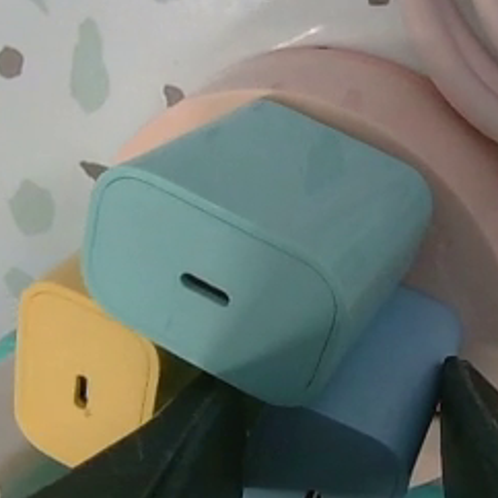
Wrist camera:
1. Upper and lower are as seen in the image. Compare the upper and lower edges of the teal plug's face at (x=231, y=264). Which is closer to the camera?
upper
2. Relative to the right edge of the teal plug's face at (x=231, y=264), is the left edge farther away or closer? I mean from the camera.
farther away
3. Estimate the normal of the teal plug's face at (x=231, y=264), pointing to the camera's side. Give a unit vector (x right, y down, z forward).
(-0.40, 0.37, -0.84)
